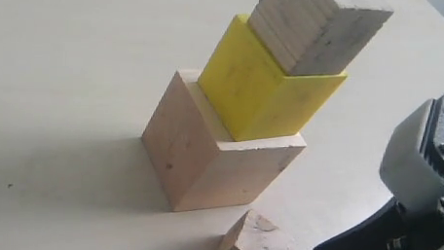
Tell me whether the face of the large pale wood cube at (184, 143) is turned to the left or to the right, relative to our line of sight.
Left.

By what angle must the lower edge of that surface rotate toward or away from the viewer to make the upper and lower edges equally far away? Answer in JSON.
{"turn": "toward", "degrees": 4}

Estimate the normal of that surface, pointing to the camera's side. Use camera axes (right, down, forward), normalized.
[-0.79, 0.02, -0.62]

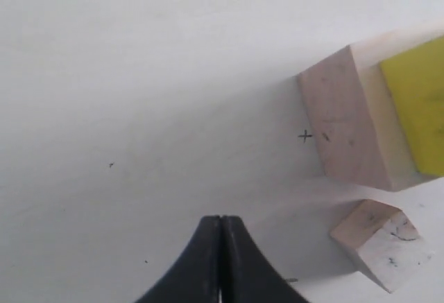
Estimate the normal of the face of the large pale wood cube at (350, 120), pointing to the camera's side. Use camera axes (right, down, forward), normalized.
[-0.95, 0.31, -0.10]

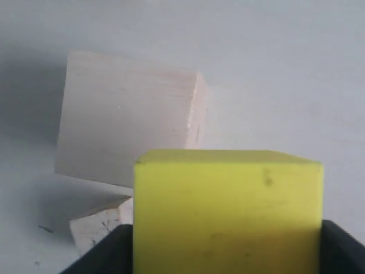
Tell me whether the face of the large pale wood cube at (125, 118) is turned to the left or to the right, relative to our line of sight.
Left.

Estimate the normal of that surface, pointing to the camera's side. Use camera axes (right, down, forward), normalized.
[-0.16, 0.01, -0.99]

